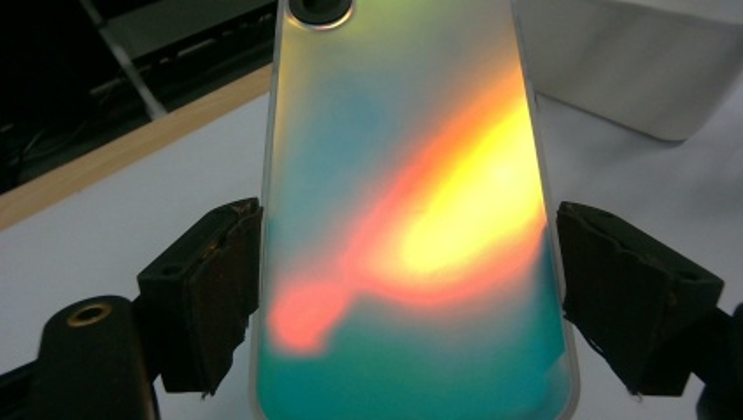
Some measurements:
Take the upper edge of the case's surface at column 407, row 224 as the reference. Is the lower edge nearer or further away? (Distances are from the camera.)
Nearer
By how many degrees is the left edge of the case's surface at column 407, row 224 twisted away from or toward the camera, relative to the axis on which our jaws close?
1 degree away from the camera
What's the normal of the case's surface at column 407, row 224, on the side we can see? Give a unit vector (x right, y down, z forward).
[-0.02, -0.25, -0.97]
